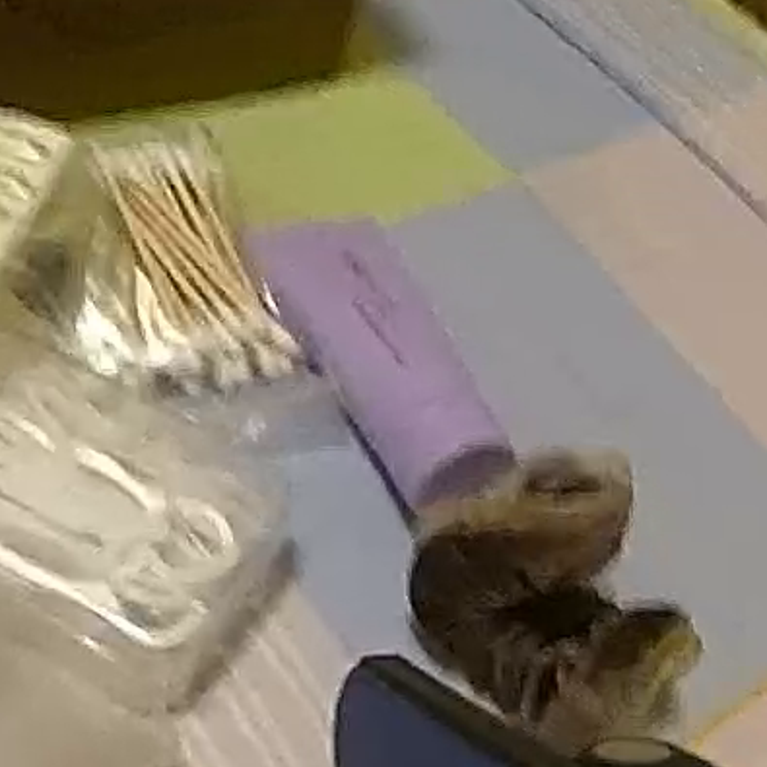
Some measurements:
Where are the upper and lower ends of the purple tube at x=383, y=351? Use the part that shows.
x=288, y=208 and x=474, y=496
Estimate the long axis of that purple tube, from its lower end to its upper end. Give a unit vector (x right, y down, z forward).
(-0.39, -0.61, 0.69)
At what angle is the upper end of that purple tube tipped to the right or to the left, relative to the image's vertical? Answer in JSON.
{"direction": "left", "degrees": 33}
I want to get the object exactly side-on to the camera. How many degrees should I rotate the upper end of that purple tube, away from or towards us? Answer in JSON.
{"turn": "towards", "degrees": 46}
